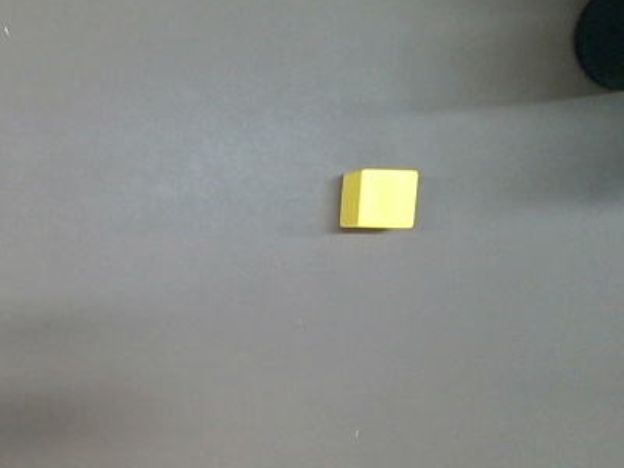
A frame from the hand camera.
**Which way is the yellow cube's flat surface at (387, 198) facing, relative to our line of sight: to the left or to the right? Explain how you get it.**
Normal (right, down, forward): (0.27, 0.01, -0.96)
Result: To the right

